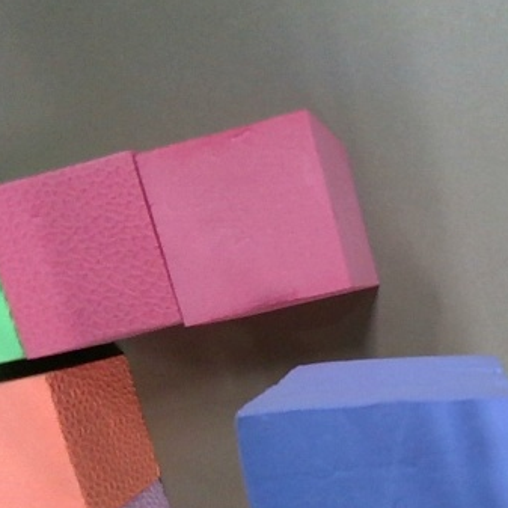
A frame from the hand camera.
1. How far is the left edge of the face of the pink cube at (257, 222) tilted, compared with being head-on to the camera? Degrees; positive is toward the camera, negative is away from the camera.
-20
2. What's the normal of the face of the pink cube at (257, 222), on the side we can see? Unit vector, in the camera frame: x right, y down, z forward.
x=-0.35, y=-0.02, z=-0.94
